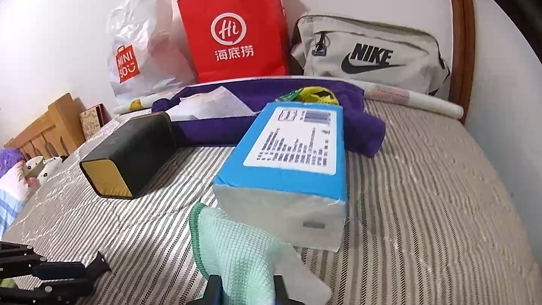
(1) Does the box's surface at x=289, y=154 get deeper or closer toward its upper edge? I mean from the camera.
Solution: Deeper.
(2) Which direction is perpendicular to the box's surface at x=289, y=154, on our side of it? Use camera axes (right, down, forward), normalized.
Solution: [-0.09, -0.84, -0.53]
